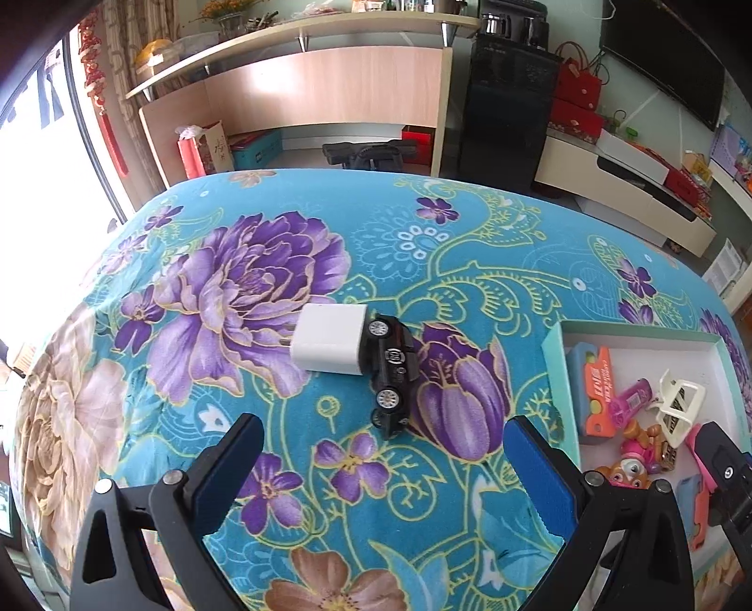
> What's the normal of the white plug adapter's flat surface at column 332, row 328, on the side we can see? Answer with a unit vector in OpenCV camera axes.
x=-0.11, y=-0.63, z=-0.77
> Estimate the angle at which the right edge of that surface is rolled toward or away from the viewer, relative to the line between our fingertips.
6 degrees toward
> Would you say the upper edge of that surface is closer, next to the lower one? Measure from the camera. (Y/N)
N
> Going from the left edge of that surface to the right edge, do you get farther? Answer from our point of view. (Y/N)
N
